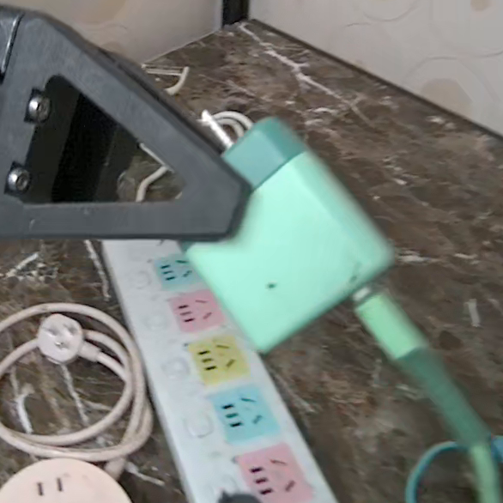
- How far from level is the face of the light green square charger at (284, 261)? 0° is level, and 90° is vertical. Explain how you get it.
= Normal (right, down, forward): [-0.21, 0.15, -0.97]
Up: [0.07, -0.70, -0.71]
Result: 55°
